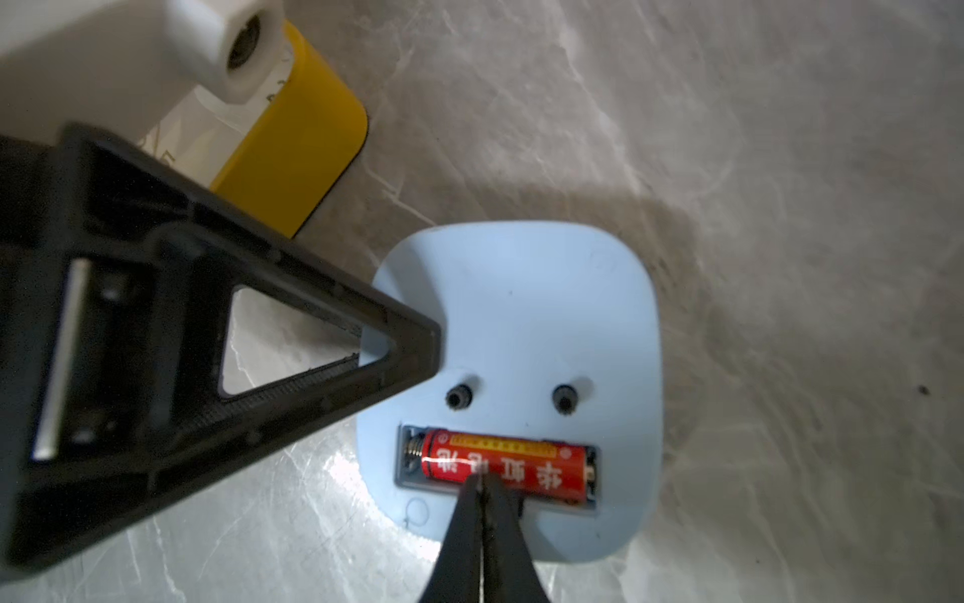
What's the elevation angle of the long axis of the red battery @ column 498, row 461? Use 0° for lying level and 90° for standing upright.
1 deg.

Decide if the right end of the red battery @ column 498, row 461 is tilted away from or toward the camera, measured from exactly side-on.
Toward.

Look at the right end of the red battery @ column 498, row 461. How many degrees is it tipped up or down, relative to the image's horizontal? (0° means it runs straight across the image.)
Down by 10 deg.

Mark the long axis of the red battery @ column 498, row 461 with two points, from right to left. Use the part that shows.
column 595, row 478 and column 406, row 446

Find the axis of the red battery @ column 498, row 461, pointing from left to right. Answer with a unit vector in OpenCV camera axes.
(0.97, 0.04, -0.24)

